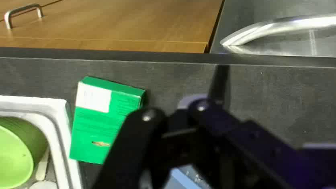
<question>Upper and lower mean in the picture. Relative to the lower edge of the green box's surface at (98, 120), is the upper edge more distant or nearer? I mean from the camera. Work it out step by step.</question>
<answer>Normal (right, down, forward): [-0.24, 0.47, -0.85]
Result: nearer</answer>
